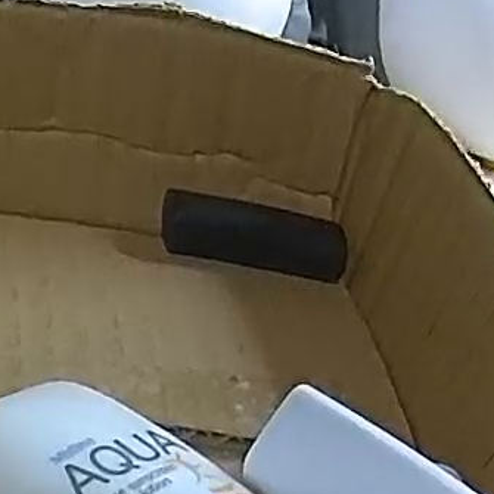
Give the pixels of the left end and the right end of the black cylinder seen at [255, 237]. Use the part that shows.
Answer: [159, 221] and [349, 257]
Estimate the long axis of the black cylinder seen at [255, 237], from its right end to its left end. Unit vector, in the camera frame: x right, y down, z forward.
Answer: x=-0.92, y=-0.10, z=-0.38
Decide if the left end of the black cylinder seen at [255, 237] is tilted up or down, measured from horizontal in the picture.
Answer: up
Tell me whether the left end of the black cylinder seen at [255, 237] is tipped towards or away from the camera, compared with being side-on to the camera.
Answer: towards
